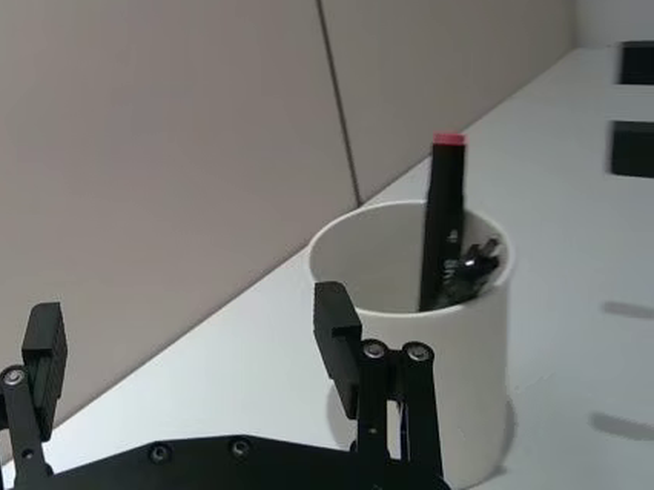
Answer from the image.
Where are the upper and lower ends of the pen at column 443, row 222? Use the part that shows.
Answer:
column 454, row 133 and column 431, row 313
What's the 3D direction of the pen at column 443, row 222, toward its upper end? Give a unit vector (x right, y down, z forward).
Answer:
x=0.13, y=-0.96, z=-0.23
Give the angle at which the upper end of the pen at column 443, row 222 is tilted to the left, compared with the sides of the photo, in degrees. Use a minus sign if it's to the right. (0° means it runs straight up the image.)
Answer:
-7
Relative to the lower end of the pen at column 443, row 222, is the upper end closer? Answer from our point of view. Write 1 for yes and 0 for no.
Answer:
1
